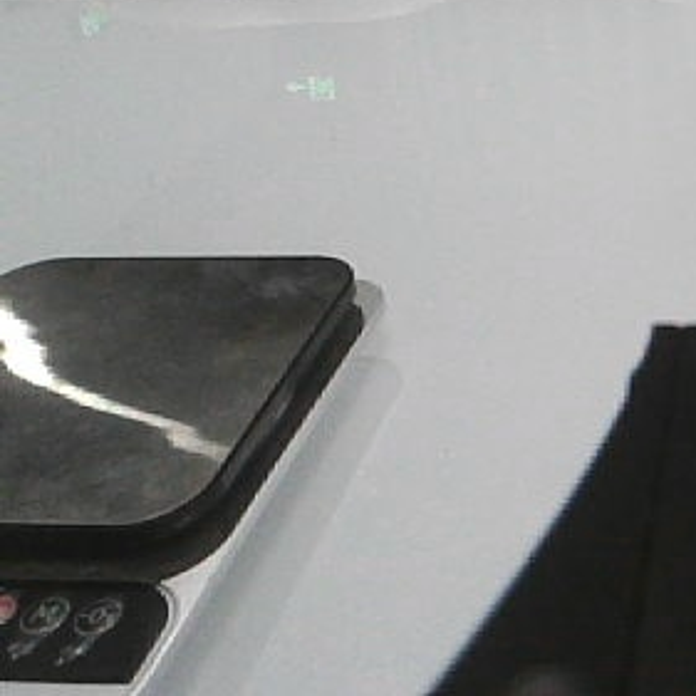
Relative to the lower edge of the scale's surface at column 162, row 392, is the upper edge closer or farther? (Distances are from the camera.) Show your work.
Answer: Normal (right, down, forward): (-0.19, -0.82, -0.53)
Result: Farther
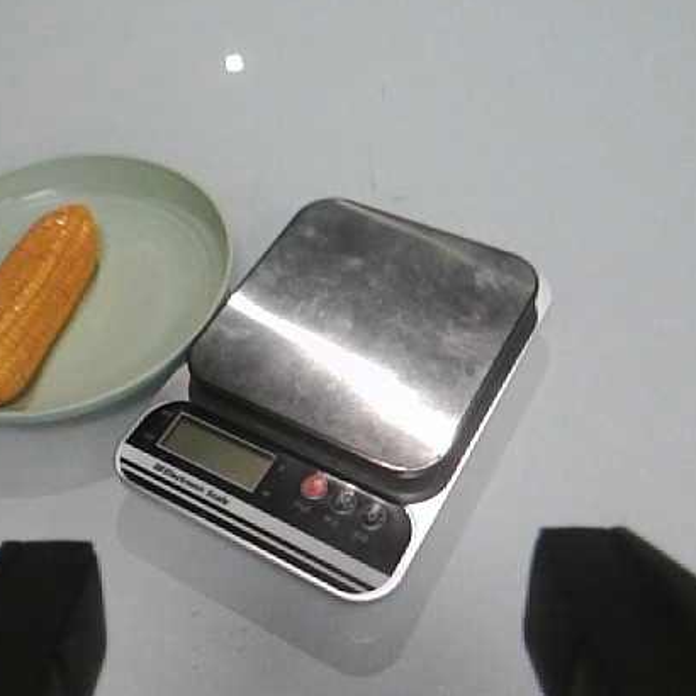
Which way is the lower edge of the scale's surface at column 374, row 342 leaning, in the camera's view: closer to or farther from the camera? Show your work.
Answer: Normal (right, down, forward): (-0.04, -0.63, -0.78)
Result: Closer
